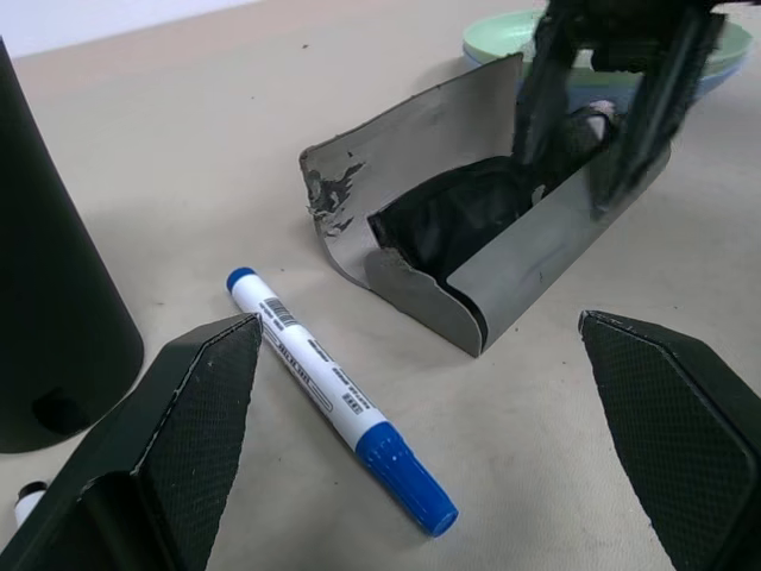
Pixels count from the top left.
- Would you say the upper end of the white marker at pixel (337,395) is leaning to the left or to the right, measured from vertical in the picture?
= Left
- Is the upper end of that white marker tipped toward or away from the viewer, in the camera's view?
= Away
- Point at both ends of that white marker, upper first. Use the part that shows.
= (235,270) and (448,528)
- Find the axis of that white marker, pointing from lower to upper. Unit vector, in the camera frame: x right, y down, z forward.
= x=-0.59, y=-0.51, z=0.62
